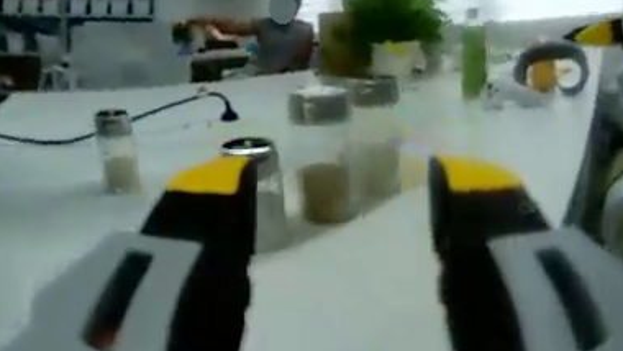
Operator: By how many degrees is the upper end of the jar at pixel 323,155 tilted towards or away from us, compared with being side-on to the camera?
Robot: 20° towards.
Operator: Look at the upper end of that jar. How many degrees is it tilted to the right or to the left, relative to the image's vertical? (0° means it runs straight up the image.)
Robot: 6° left.
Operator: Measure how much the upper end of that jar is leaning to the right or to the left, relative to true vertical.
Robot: 2° left.
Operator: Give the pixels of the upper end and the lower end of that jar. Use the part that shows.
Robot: 317,87 and 330,223
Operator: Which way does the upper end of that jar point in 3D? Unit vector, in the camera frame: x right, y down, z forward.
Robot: (-0.09, -0.92, -0.38)
